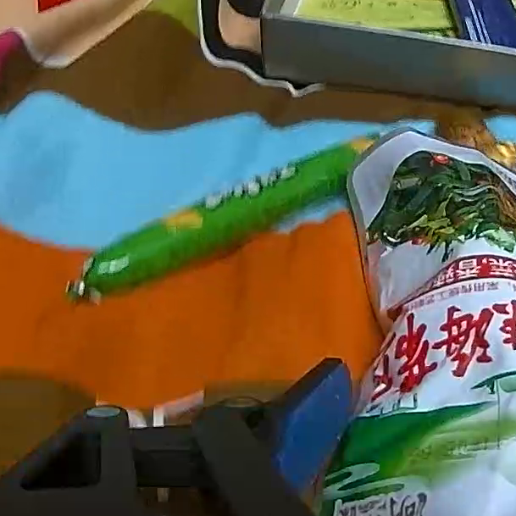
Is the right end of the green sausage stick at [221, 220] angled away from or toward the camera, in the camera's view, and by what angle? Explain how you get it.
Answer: Ends: right [379, 150]; left [67, 296]
Axis, left to right (right, down, forward): (0.81, -0.41, 0.42)
Result: 25 degrees away
